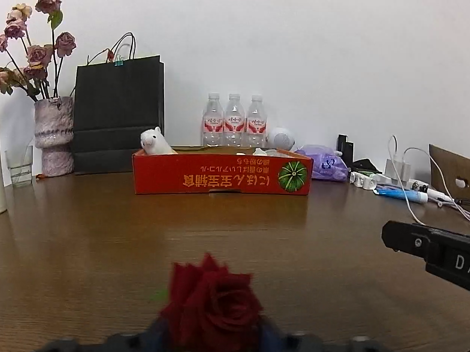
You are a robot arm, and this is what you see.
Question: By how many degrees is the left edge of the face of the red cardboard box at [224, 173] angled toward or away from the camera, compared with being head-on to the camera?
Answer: 7° toward the camera

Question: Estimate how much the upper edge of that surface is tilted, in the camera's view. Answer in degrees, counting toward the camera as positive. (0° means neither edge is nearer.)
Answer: 12

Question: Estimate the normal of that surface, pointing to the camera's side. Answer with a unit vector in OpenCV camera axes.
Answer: x=0.16, y=0.22, z=-0.96

